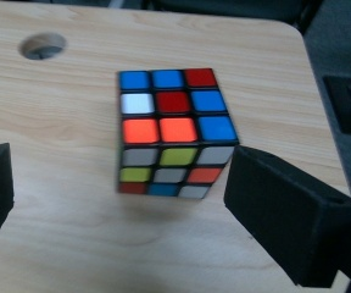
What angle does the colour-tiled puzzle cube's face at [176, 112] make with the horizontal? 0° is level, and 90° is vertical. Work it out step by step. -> Normal (right, down, forward): [0.18, -0.55, -0.81]
Up: [0.18, -0.59, -0.79]
Result: 2°
